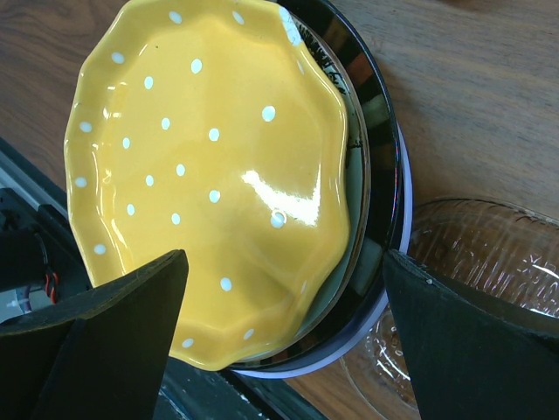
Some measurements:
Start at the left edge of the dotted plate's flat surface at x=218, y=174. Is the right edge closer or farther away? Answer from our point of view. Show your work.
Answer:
Normal (right, down, forward): (-0.52, 0.09, -0.85)
Result: Closer.
